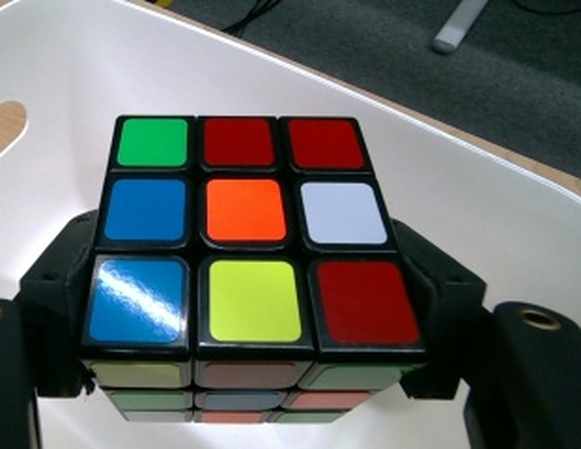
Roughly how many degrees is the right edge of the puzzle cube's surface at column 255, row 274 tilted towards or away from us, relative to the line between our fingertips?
1° towards.

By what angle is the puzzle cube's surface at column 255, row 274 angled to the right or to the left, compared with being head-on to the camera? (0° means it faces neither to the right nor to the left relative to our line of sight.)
7° right.

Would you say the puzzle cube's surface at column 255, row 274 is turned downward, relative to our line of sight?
No.

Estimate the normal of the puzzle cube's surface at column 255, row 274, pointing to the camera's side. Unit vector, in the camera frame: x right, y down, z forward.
x=0.18, y=-0.53, z=-0.83

